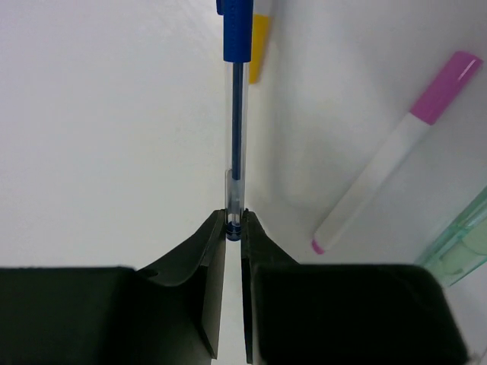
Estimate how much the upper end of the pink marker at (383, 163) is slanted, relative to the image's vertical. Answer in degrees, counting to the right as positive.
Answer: 38
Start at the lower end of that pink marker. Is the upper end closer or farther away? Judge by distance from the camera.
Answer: Closer.
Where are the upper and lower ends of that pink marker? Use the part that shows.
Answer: (470, 53) and (314, 250)
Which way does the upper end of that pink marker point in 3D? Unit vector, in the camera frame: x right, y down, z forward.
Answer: x=0.37, y=-0.75, z=-0.55
